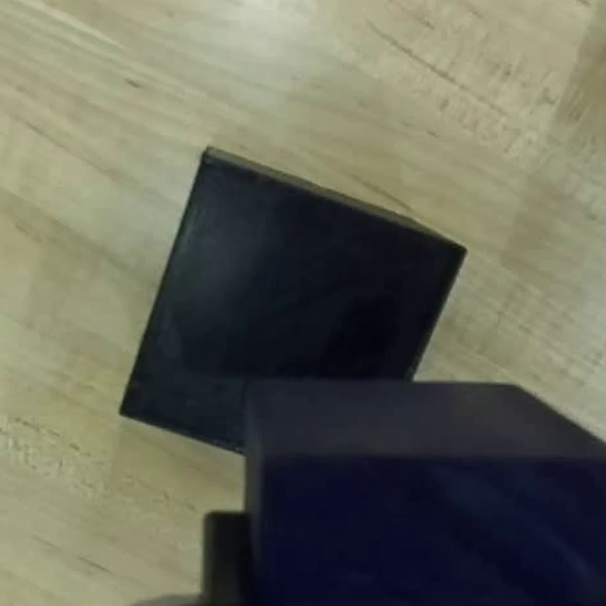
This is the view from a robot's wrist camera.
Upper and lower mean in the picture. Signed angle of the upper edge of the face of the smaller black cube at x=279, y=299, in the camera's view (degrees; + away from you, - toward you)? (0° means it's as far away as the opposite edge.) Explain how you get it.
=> Normal (right, down, forward): (0.05, 0.21, -0.98)
Result: -12
